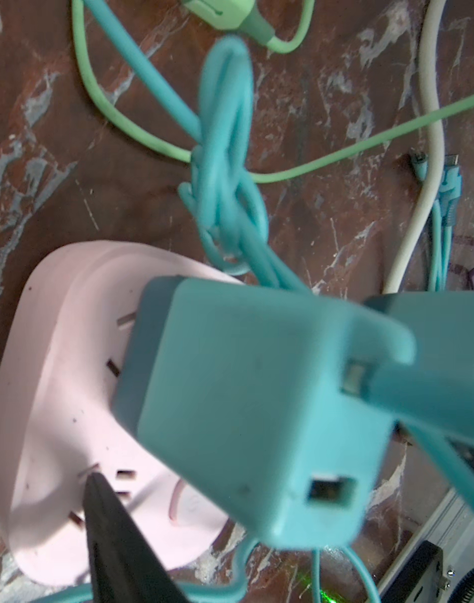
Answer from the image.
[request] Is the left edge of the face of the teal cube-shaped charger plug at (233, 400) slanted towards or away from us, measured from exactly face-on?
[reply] Away from us.
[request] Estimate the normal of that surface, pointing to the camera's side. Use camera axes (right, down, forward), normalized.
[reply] x=-0.54, y=-0.14, z=-0.83
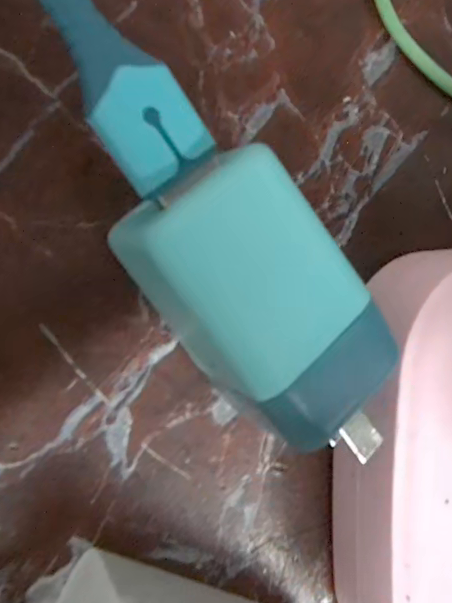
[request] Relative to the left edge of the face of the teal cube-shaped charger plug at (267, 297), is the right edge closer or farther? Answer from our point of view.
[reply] Farther.
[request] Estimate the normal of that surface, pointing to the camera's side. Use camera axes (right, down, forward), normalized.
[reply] x=0.30, y=0.07, z=-0.95
